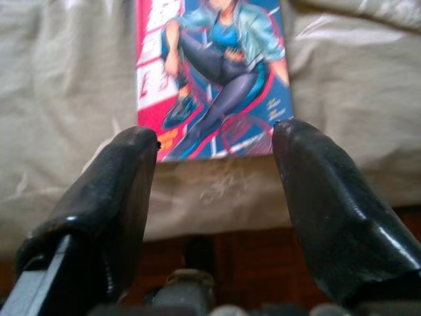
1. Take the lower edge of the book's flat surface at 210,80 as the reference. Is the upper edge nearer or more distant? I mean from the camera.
more distant
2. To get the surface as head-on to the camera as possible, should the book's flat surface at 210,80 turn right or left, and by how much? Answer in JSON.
{"turn": "right", "degrees": 6}
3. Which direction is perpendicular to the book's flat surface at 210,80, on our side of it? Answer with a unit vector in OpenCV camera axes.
[-0.09, -0.13, -0.99]
